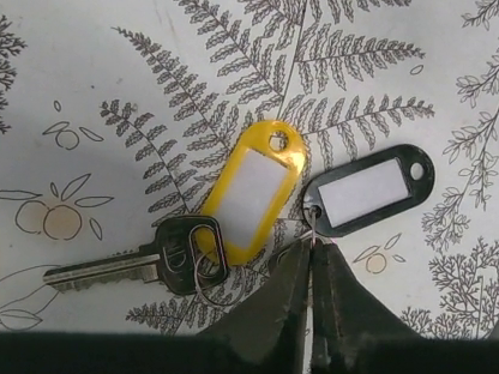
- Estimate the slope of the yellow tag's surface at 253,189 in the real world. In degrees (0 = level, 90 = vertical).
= 1°.
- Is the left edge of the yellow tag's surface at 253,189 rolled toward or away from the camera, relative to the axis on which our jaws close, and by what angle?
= Toward the camera by 13°.
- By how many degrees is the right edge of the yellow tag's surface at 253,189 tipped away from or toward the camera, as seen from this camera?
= Away from the camera by 5°.
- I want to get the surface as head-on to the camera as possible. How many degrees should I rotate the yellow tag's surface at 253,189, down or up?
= Turn it up by 4°.
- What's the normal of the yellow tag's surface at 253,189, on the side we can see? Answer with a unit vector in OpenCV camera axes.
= (0.08, 0.07, -0.99)
